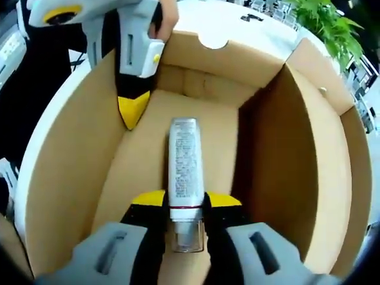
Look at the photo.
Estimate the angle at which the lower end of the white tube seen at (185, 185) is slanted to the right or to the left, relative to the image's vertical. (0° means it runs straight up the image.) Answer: Right by 3 degrees.
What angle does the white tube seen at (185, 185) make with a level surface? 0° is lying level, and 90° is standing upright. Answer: 3 degrees.
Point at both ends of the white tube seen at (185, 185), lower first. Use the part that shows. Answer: (188, 251) and (182, 118)
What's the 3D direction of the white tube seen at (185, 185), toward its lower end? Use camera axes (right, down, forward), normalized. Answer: [0.07, 0.94, -0.34]
